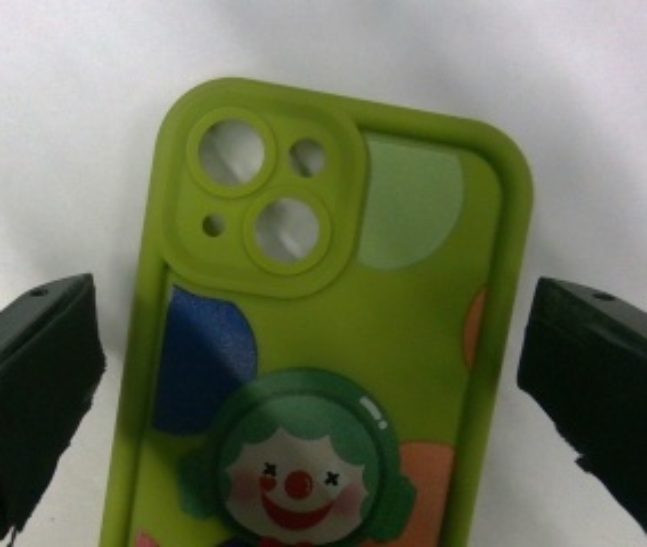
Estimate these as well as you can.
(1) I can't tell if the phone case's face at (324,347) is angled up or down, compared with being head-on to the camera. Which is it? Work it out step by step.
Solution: Normal (right, down, forward): [0.17, 0.09, -0.98]
Result: Down.
